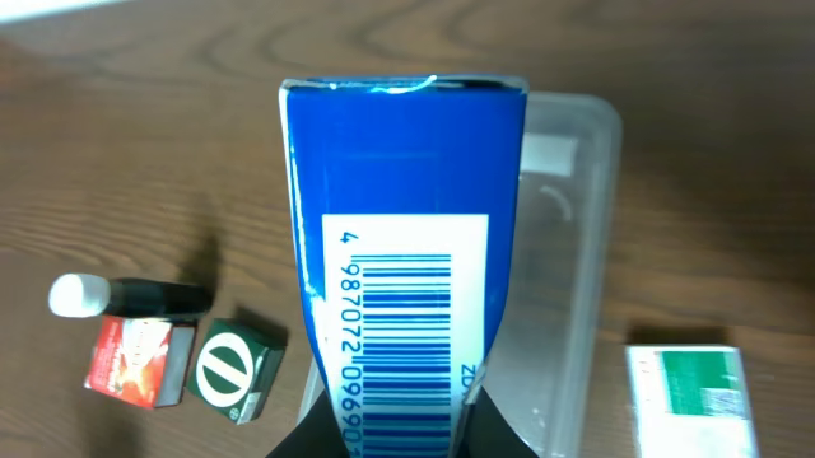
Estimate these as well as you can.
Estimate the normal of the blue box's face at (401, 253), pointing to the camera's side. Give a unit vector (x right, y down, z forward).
x=-0.01, y=0.16, z=-0.99
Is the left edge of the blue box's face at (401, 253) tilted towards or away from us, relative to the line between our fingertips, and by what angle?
1° away.
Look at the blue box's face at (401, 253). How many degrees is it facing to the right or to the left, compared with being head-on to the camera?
1° left.
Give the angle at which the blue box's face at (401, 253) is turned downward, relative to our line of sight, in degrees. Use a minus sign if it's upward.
12
